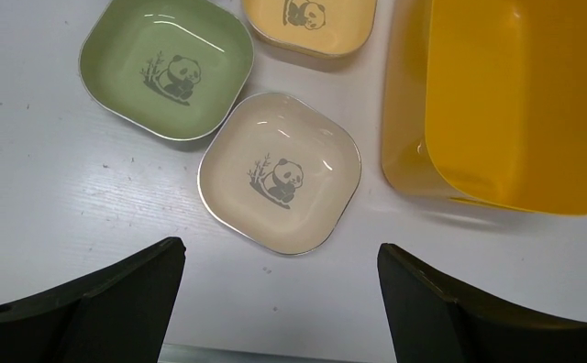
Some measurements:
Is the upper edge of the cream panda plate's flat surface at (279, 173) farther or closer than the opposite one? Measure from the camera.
farther
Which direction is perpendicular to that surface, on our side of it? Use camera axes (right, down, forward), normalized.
x=0.19, y=-0.15, z=-0.97
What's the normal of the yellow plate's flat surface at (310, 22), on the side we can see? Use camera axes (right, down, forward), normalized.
x=0.20, y=-0.15, z=-0.97
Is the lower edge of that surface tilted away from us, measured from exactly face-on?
nope
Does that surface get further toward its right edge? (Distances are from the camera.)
yep
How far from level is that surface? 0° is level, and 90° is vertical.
1 degree
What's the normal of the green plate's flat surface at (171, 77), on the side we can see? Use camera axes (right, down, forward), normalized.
x=0.20, y=-0.15, z=-0.97
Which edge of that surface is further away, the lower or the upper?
upper
